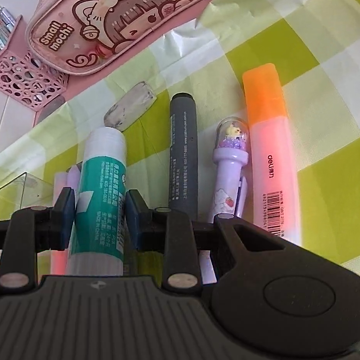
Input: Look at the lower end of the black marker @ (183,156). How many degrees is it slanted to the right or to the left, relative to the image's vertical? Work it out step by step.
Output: Ends: lower (183,220); upper (181,92)
Result: 1° to the right
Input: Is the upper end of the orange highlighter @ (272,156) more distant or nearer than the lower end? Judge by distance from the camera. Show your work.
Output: Ends: upper (256,66); lower (276,248)
Axis, lower to upper (right, down, forward): x=0.04, y=-0.93, z=0.37
Result: more distant
